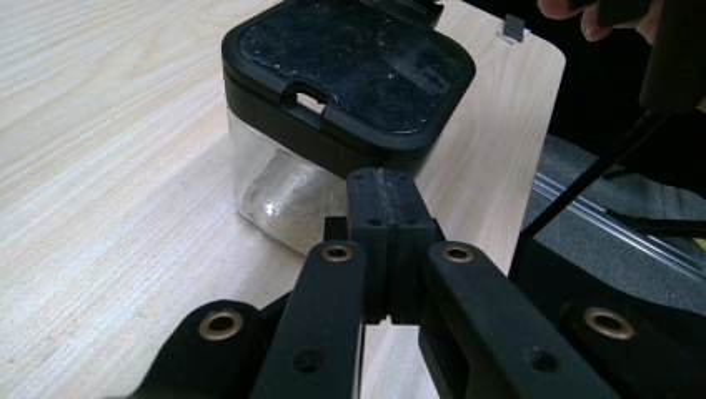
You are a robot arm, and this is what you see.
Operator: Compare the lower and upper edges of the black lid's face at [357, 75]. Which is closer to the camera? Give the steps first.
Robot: Normal (right, down, forward): (0.21, -0.55, -0.80)
Result: lower
